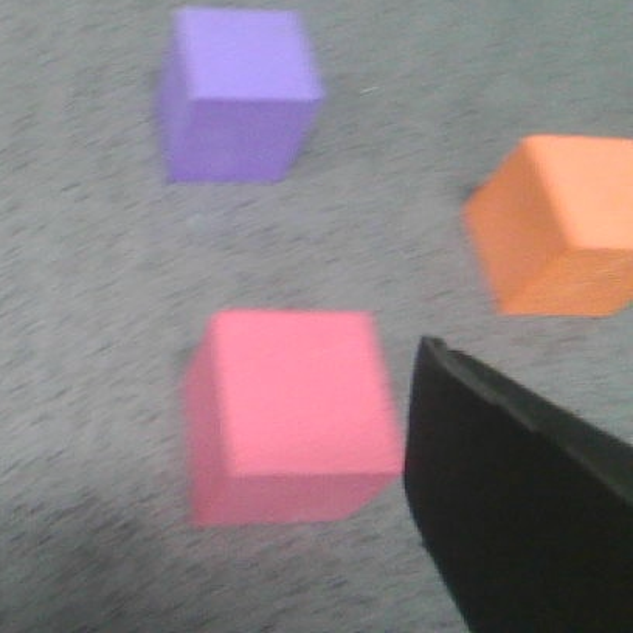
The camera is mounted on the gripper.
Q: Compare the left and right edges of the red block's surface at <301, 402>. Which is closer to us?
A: the left edge
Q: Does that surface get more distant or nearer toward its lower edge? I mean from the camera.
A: nearer
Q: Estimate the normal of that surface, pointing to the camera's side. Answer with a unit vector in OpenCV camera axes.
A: [0.30, -0.47, -0.83]
